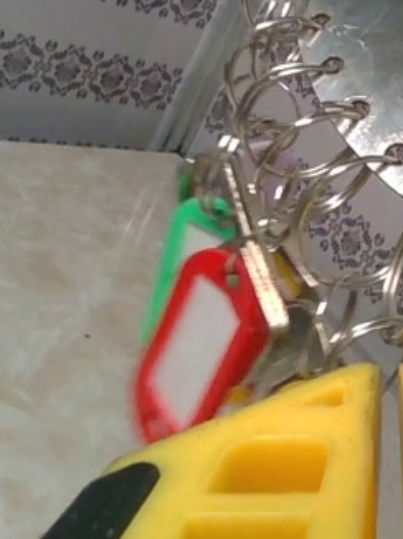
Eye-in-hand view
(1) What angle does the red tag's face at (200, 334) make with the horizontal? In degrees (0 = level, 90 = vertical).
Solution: 87 deg
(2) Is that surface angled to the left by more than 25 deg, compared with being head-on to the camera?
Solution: yes
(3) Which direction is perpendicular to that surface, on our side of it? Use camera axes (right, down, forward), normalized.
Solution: [-0.73, 0.05, -0.68]
